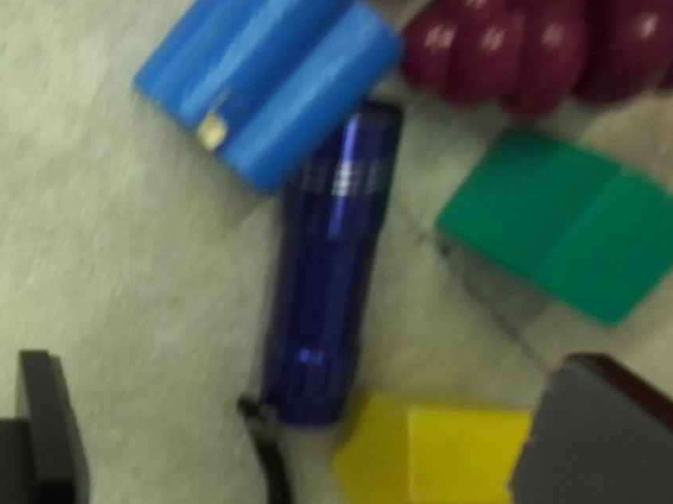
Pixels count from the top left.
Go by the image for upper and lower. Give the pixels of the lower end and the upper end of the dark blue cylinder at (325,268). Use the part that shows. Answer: (298,426) and (353,101)
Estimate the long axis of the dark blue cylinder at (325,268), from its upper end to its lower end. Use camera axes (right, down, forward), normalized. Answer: x=-0.12, y=0.92, z=0.38
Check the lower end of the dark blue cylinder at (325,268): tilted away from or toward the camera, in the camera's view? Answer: Away
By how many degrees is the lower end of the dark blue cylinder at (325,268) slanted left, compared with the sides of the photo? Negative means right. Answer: 10
